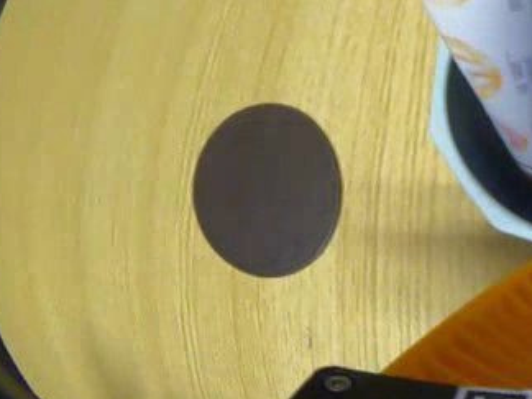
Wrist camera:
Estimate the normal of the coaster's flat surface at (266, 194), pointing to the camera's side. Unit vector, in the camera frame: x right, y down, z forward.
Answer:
(-0.61, -0.13, -0.78)
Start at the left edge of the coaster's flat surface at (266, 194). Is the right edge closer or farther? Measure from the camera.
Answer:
closer
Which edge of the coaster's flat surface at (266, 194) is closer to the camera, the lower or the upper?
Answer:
the lower edge
